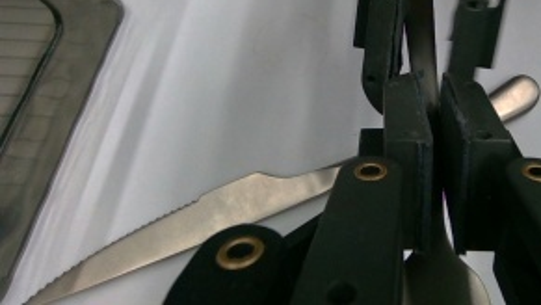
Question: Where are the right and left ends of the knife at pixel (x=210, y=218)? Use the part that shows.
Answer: (x=338, y=165) and (x=26, y=293)

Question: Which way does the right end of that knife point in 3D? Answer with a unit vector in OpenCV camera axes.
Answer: [0.93, -0.35, -0.12]

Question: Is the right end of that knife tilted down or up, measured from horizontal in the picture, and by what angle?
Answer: Up by 22°.

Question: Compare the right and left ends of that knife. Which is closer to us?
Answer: The right end.

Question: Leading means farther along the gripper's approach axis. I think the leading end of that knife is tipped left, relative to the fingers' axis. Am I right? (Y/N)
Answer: N

